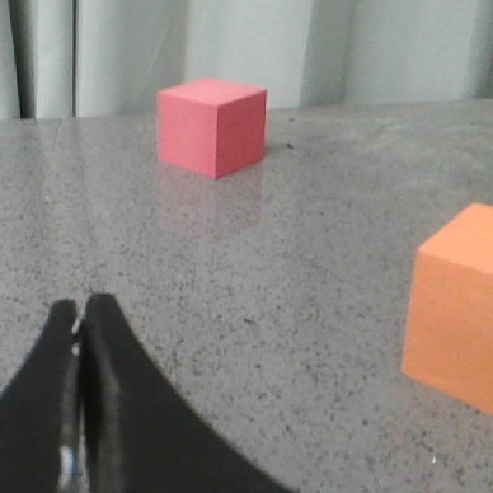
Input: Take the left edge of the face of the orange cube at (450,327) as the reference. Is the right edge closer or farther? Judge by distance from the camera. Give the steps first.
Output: Normal (right, down, forward): x=-0.60, y=0.37, z=-0.71
Result: Closer
